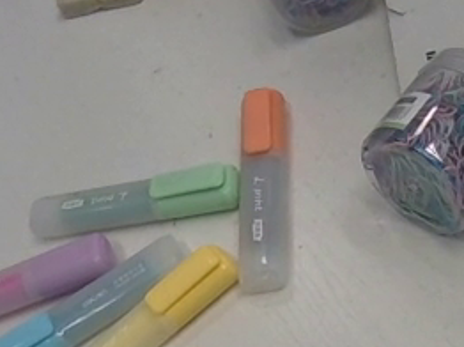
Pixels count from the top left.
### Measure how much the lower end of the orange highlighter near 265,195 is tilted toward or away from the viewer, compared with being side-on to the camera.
37° toward the viewer

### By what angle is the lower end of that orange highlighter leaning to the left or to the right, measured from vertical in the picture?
0°

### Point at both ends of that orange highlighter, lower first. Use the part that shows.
265,293 and 265,88

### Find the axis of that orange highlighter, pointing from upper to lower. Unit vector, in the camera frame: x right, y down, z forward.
x=-0.04, y=0.79, z=-0.61

